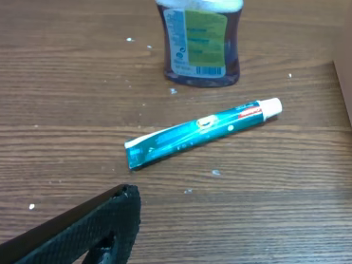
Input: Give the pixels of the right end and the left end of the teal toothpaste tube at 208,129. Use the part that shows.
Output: 281,104 and 126,157
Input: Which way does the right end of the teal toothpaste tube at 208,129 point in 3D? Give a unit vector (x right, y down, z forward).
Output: [0.95, -0.31, 0.03]
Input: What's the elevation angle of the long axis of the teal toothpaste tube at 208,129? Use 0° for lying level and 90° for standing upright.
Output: 4°
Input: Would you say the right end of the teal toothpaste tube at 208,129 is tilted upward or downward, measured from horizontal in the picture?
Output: upward
